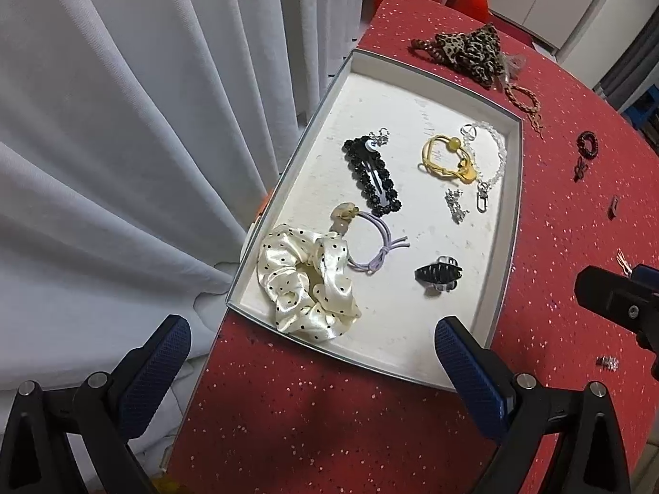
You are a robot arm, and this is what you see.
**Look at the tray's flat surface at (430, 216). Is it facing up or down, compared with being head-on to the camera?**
Up.

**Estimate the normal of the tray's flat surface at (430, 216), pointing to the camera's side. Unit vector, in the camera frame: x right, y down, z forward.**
x=0.03, y=-0.22, z=-0.98

